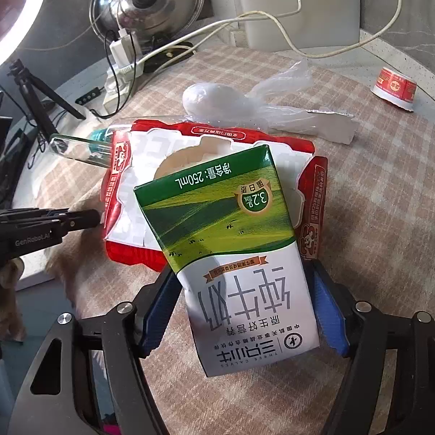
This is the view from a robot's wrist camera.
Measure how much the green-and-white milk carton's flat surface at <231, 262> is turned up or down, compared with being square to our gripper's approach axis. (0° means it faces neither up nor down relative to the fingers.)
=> 17° up
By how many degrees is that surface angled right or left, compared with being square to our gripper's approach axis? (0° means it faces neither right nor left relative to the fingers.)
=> 6° right
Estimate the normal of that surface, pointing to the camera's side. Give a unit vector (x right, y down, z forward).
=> x=-0.03, y=0.01, z=-1.00
